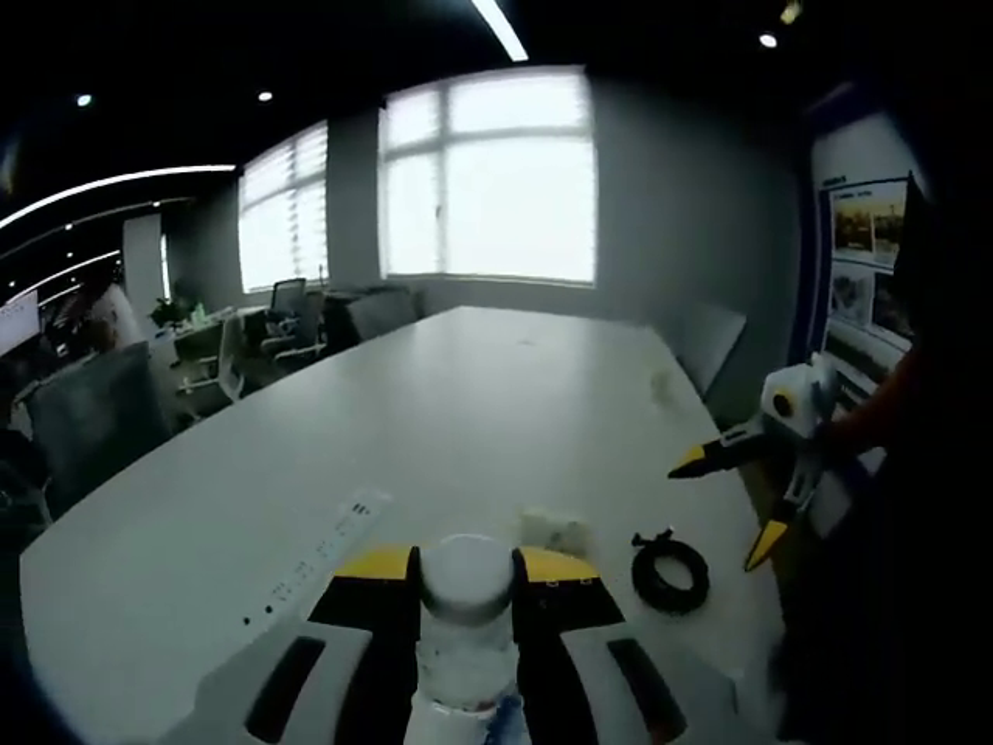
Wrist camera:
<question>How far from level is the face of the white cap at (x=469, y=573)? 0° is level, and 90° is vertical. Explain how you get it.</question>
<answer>Normal (right, down, forward): [0.03, -0.92, -0.39]
Up: [-0.02, -0.92, -0.39]
Result: 3°</answer>
